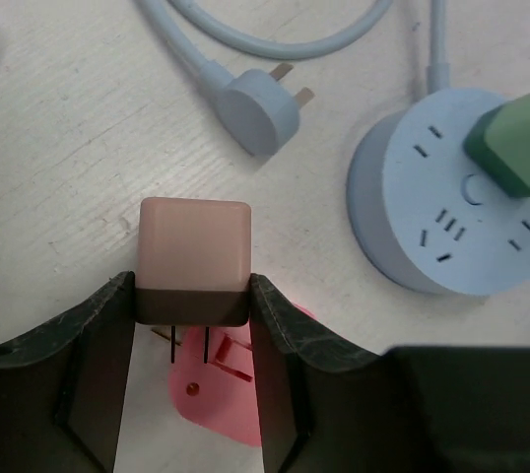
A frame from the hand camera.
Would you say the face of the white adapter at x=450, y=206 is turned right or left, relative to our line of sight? right
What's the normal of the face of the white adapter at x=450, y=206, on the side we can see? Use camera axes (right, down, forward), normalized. (0.31, -0.07, -0.95)
